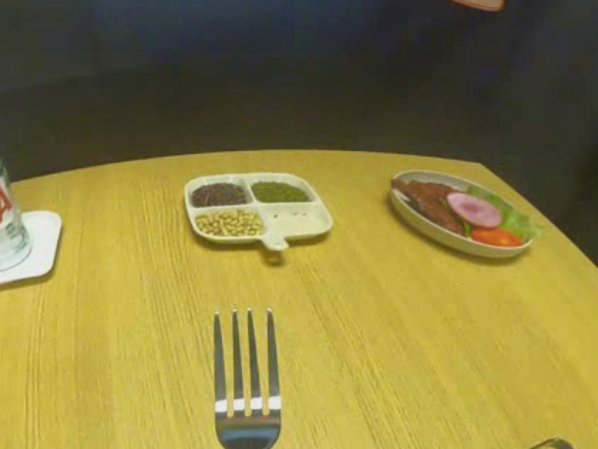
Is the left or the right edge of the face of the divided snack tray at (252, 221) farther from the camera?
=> Right.
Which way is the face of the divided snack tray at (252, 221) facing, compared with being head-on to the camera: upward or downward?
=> Up.
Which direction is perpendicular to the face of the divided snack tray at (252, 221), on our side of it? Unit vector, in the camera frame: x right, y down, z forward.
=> (0.19, -0.85, -0.49)
